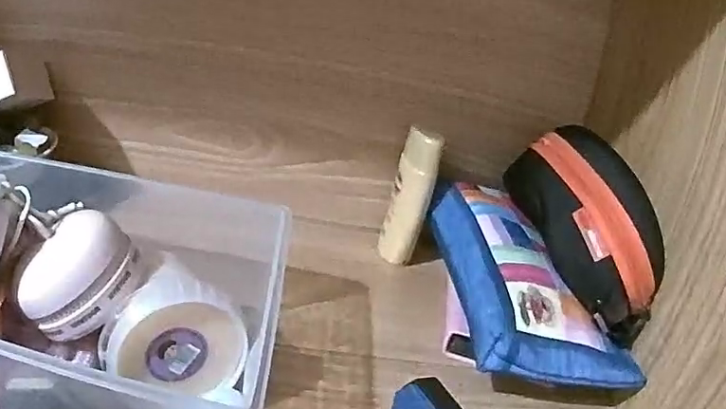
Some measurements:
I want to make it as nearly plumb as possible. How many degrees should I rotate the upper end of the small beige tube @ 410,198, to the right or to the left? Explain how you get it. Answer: Ends: upper 427,130; lower 392,266
Axis, lower to upper (right, down, forward): x=0.21, y=-0.89, z=-0.42
Up: x=0.24, y=-0.88, z=-0.41
Result: turn it 2 degrees right
